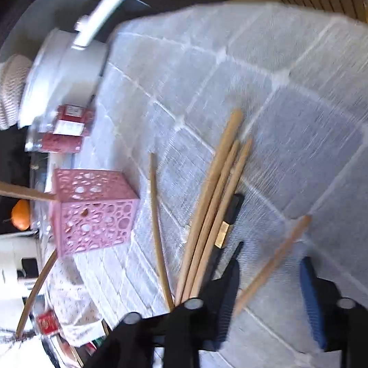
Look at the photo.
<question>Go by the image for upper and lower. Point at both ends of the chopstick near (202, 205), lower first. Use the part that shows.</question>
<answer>(176, 305) and (239, 109)</answer>
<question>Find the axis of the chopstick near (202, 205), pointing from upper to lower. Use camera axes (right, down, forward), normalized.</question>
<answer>(-0.28, 0.91, 0.29)</answer>
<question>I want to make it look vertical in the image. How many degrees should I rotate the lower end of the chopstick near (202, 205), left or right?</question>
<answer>Turn it right by 18°.</answer>
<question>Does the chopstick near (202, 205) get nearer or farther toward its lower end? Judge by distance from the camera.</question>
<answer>Farther.</answer>
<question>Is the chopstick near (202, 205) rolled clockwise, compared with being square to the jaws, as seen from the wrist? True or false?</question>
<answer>True.</answer>
